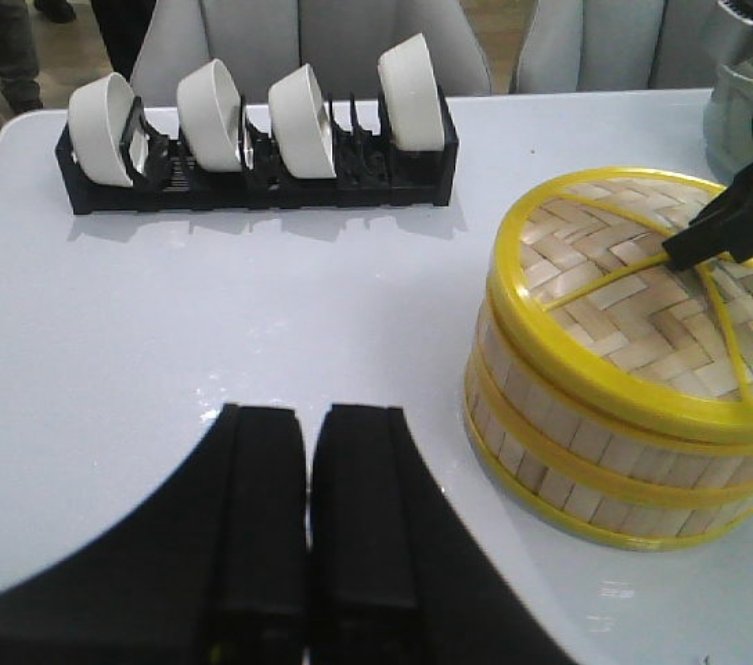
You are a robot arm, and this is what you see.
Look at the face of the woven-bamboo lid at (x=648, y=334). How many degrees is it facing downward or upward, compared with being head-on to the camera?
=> 36 degrees upward
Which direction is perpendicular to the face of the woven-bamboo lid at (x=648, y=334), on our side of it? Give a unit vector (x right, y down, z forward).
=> (-0.05, -0.57, -0.82)
